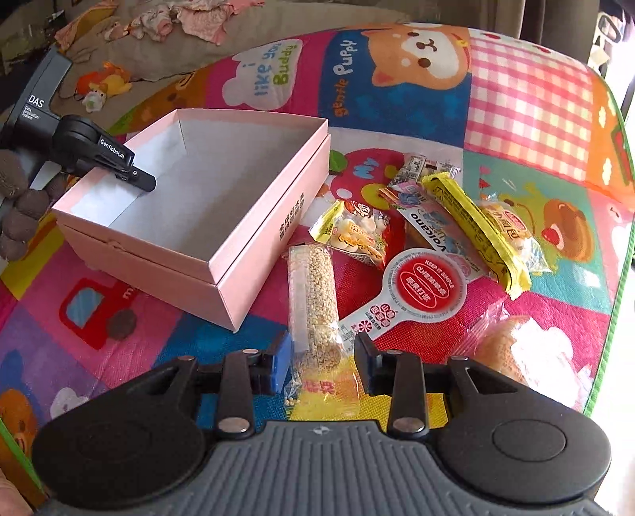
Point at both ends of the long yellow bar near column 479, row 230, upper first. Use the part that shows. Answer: column 428, row 170 and column 524, row 293
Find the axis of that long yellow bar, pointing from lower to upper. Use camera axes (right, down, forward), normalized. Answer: (-0.27, -0.74, 0.62)
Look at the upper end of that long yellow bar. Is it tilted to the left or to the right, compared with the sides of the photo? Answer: left
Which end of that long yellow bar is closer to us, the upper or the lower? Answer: lower
